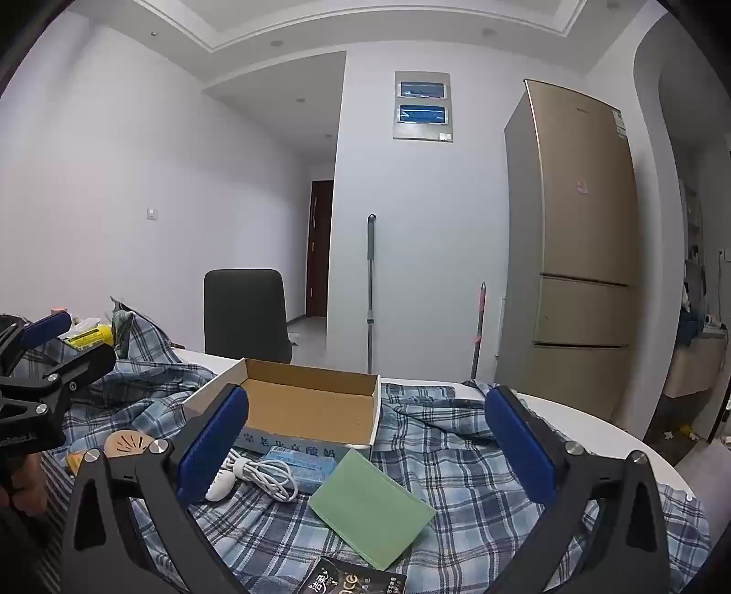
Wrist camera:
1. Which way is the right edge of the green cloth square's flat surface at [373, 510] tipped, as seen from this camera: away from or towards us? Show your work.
Normal (right, down, forward): x=-0.44, y=-0.61, z=-0.66
Result: towards us
